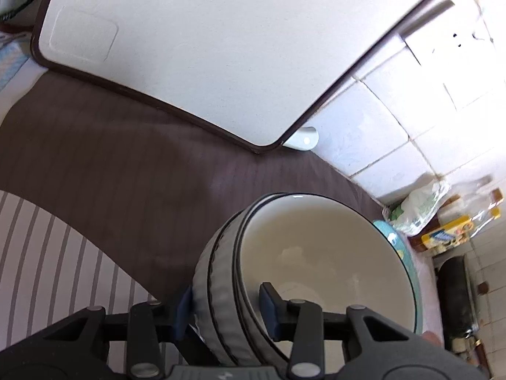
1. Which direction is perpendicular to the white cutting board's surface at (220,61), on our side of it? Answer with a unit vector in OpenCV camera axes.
x=0.12, y=0.72, z=-0.68
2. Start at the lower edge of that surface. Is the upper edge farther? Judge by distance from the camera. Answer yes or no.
no
